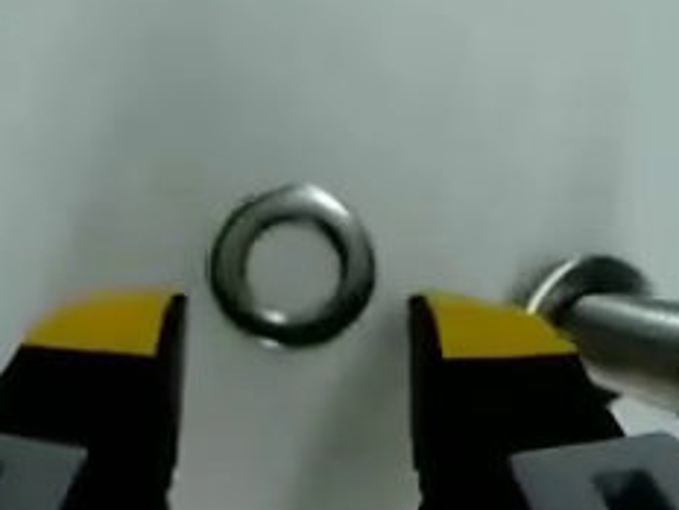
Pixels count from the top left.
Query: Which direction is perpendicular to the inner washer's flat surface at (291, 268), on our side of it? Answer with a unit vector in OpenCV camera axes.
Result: (0.09, 0.06, -0.99)
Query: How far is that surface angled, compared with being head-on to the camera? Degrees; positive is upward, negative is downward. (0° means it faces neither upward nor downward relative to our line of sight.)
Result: -4
